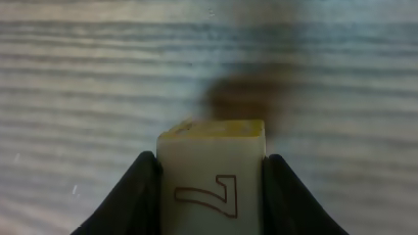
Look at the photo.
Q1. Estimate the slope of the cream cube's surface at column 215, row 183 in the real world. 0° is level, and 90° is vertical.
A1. 11 deg

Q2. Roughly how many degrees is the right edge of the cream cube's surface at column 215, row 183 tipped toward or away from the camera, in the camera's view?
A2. 7 deg toward the camera

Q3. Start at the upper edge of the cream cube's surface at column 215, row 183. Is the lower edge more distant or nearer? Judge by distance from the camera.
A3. More distant

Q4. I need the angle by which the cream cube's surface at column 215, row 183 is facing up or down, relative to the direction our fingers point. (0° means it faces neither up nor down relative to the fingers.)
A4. 31 deg up

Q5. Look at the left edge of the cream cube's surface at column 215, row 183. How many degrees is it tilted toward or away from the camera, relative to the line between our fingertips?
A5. 5 deg away from the camera

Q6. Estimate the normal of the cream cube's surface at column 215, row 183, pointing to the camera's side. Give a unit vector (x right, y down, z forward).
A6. (-0.13, 0.09, -0.99)

